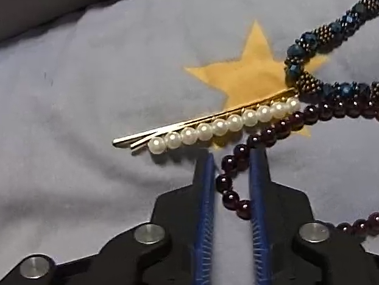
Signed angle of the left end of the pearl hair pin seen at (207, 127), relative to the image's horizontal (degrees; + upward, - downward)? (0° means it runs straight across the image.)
-15
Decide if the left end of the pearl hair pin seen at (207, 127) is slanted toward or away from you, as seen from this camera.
Toward
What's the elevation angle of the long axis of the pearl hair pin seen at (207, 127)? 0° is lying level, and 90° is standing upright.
7°
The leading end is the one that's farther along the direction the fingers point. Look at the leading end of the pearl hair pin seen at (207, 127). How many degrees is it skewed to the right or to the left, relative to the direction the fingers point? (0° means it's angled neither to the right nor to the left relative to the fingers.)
Right by 73°
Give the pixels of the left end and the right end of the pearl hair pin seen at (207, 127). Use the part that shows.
(114, 150) and (299, 101)
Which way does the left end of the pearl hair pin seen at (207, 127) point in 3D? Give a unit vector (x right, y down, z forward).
(-0.96, 0.26, -0.09)
